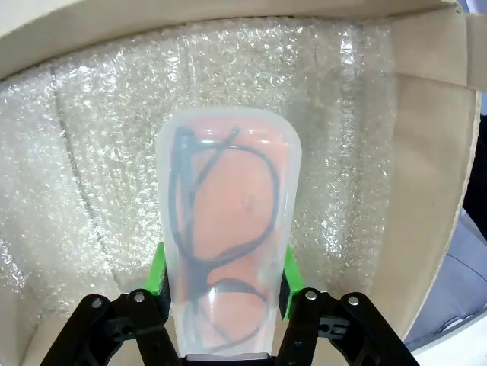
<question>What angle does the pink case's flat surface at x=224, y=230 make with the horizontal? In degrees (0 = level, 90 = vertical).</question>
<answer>14 deg</answer>
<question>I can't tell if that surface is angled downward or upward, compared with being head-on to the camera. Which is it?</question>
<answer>Downward</answer>
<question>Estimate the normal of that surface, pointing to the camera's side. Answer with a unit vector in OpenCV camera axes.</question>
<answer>x=0.05, y=0.21, z=-0.98</answer>
